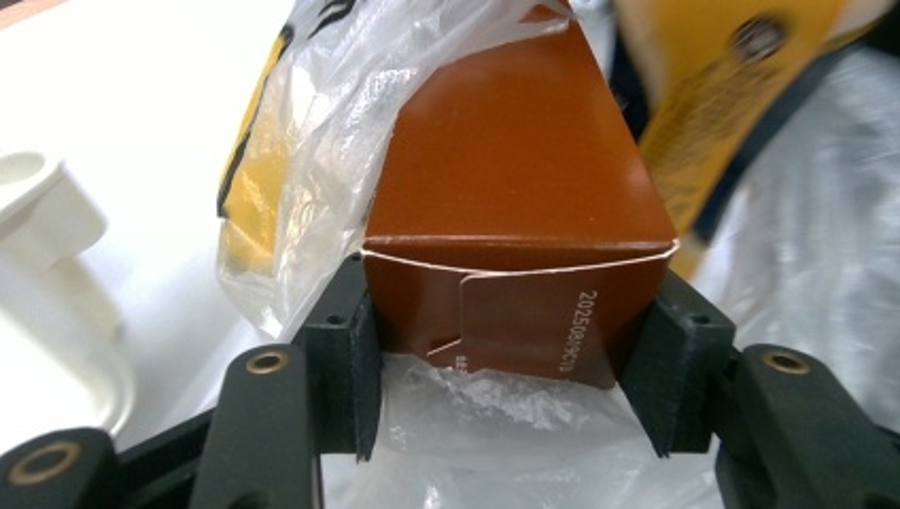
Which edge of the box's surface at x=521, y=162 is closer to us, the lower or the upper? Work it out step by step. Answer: Normal (right, down, forward): x=-0.02, y=-0.65, z=-0.76
Result: the lower edge
